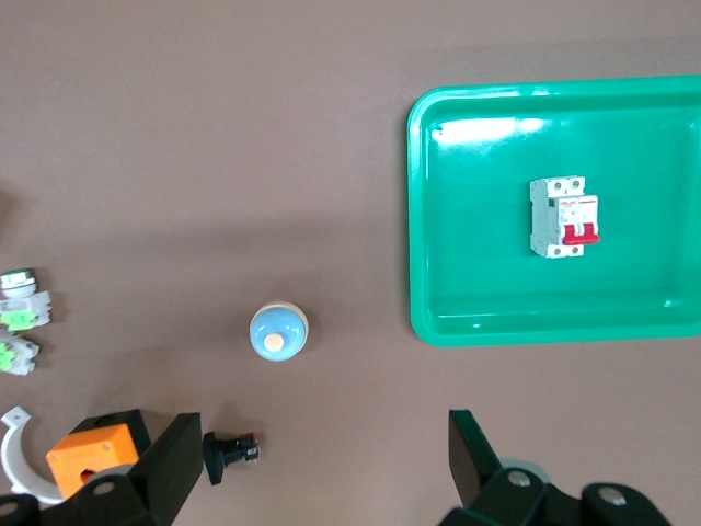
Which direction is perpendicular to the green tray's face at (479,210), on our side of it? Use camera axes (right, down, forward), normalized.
[-0.01, 0.21, -0.98]
